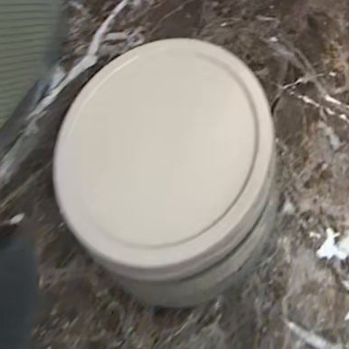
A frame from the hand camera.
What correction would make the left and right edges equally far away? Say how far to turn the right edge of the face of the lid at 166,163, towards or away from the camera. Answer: turn it away from the camera by 8°
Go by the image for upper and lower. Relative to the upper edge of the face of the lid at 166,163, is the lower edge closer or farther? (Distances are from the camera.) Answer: closer
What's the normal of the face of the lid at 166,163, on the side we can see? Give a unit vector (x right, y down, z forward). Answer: x=-0.12, y=-0.32, z=-0.94
